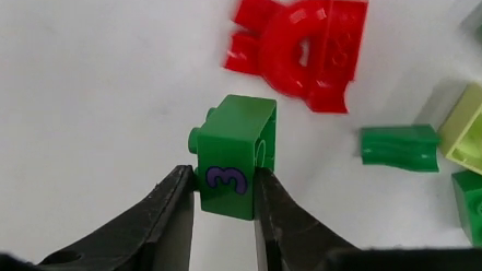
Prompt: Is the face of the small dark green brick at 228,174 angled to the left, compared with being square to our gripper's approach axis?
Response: yes

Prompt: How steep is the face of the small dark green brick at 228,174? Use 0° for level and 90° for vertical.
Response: 11 degrees

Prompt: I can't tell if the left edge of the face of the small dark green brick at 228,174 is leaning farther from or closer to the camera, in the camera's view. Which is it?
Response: farther

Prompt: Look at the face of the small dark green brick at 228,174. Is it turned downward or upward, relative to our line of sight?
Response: down

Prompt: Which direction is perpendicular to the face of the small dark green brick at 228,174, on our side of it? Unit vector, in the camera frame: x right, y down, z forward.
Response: (-0.31, 0.44, -0.85)

